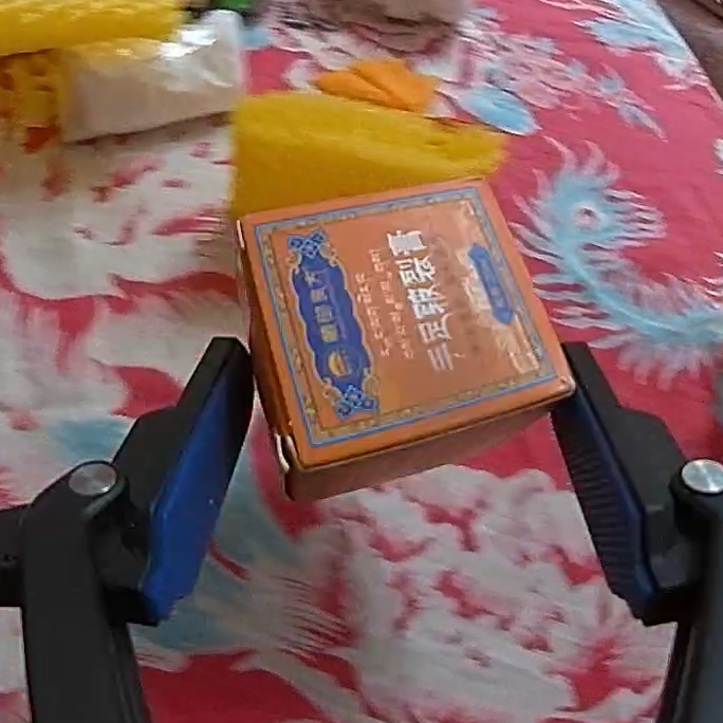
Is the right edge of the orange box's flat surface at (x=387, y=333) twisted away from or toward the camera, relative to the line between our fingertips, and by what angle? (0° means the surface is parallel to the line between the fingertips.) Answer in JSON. {"direction": "away", "degrees": 6}
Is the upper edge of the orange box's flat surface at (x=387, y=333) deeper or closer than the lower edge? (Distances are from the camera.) Deeper.
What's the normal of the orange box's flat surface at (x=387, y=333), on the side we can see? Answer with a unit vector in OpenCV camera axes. [0.06, -0.31, -0.95]
